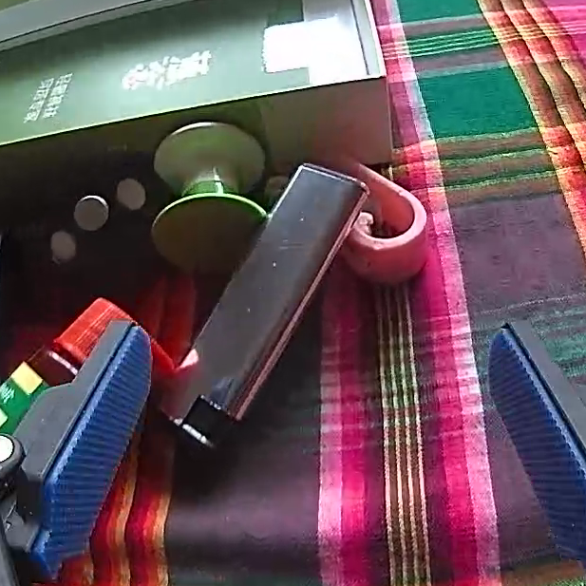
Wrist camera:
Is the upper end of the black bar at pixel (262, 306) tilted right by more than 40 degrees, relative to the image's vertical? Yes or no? No.
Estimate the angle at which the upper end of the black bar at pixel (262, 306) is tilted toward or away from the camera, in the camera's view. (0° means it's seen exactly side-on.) 7 degrees away from the camera.
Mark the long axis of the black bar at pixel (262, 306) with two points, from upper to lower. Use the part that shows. (337, 168) and (186, 442)
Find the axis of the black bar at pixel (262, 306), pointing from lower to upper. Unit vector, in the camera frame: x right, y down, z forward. [0.47, -0.87, 0.15]
